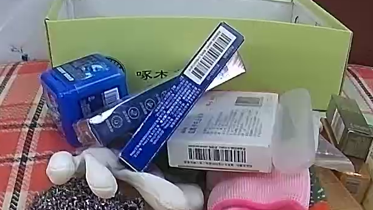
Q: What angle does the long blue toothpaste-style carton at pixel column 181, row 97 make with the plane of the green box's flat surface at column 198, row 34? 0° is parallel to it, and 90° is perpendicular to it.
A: 30°
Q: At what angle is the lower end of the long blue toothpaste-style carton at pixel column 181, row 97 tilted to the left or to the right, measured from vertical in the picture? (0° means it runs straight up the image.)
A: 38° to the left
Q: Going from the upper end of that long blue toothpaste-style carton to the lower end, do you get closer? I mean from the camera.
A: yes
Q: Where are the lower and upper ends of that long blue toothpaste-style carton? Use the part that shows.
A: column 128, row 167 and column 235, row 29
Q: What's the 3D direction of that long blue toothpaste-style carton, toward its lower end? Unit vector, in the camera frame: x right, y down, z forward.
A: (-0.59, 0.78, -0.21)
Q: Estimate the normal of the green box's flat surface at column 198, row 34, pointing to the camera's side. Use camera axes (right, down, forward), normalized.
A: (0.12, 0.49, -0.86)
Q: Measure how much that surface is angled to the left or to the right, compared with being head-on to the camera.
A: 9° to the right
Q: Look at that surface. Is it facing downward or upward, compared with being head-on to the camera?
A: downward
